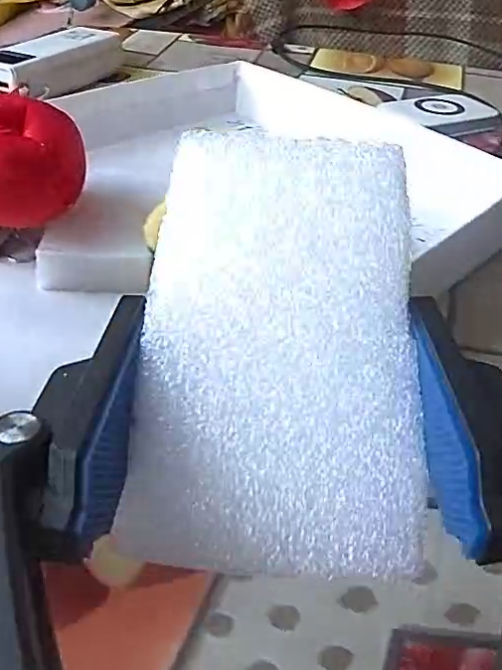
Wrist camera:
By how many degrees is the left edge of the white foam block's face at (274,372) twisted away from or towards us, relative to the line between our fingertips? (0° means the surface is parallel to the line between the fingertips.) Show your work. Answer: Normal (right, down, forward): [-0.07, -0.34, -0.94]
Line between the fingertips: [1.00, 0.01, -0.04]
Result: 2° away from us
